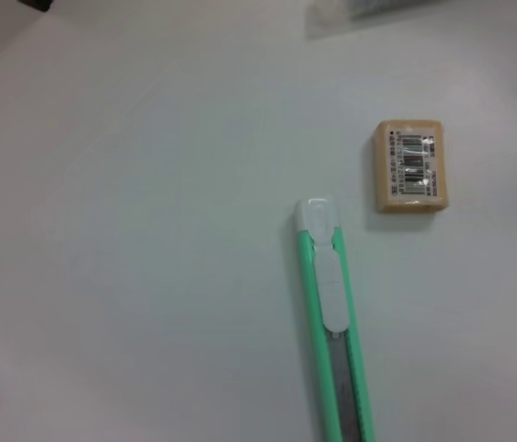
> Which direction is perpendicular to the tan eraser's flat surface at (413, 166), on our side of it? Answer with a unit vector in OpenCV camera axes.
x=0.06, y=-0.24, z=-0.97
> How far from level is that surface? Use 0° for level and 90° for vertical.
1 degree
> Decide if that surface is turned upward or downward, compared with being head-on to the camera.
Upward
